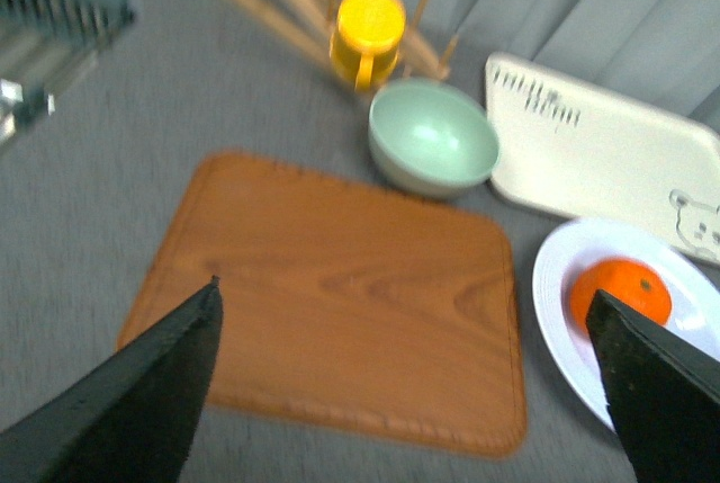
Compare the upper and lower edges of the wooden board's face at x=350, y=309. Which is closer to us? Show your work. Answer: Normal (right, down, forward): x=0.26, y=-0.53, z=-0.81
Result: lower
